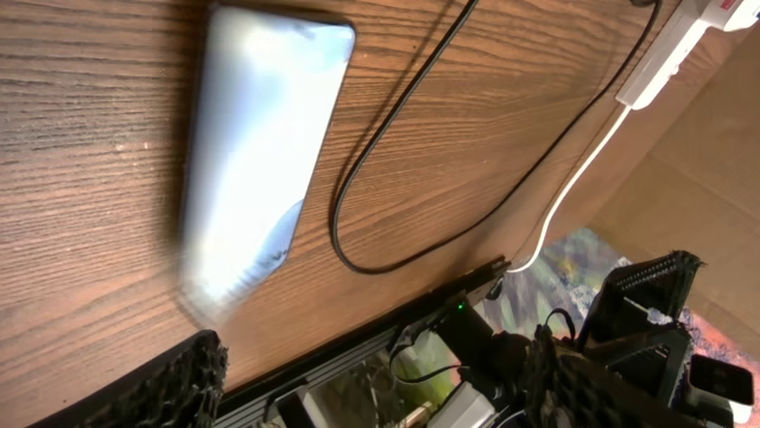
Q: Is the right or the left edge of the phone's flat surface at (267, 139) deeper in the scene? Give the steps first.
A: Normal (right, down, forward): x=0.58, y=0.65, z=-0.49
Result: right
